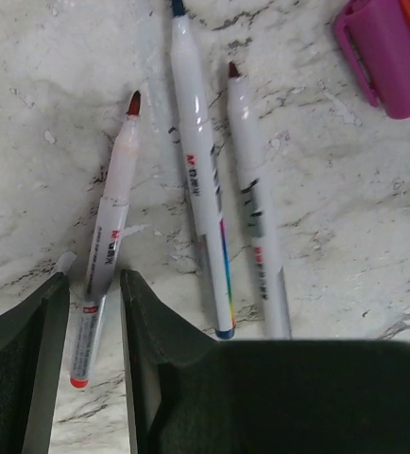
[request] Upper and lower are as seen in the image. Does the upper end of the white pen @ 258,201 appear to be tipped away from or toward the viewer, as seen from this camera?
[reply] Toward
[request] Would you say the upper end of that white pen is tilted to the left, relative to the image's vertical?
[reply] Yes
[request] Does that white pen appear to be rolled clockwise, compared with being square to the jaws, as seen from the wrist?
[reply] No
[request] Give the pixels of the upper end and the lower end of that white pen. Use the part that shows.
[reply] 233,62 and 281,338
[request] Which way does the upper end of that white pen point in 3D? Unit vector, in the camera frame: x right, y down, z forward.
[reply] x=-0.21, y=-0.78, z=-0.59
